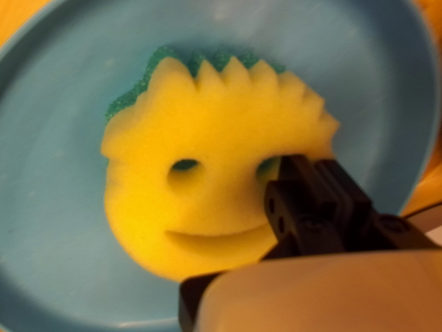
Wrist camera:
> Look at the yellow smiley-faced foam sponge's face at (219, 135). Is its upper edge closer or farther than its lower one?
closer
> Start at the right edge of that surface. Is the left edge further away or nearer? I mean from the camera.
nearer
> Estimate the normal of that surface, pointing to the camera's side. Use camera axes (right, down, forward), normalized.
[0.28, 0.46, -0.84]
